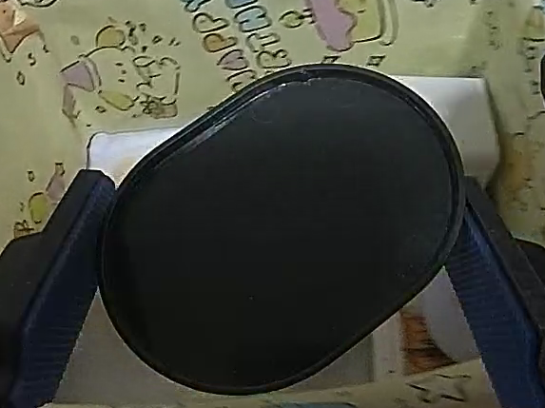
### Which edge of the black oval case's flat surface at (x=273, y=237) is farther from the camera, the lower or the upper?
the upper edge

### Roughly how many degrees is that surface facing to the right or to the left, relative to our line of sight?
to the left by 6°

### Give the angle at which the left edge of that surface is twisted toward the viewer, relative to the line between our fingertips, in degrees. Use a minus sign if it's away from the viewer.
-7

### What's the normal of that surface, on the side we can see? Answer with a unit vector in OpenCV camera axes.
[-0.10, -0.33, -0.94]

